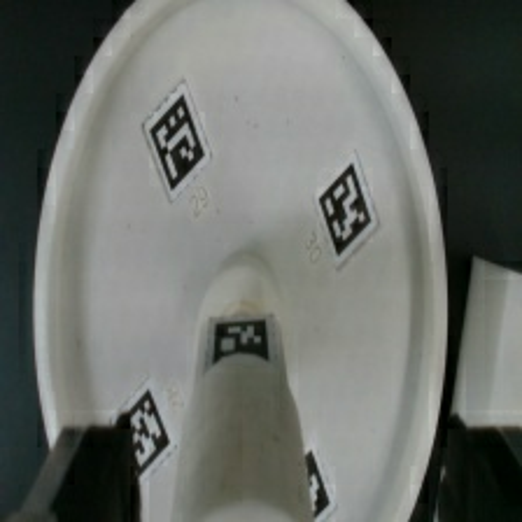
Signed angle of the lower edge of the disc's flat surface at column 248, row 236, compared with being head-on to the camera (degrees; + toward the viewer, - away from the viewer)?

-5

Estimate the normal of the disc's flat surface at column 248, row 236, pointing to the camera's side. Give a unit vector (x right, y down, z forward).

(0.02, 0.13, -0.99)

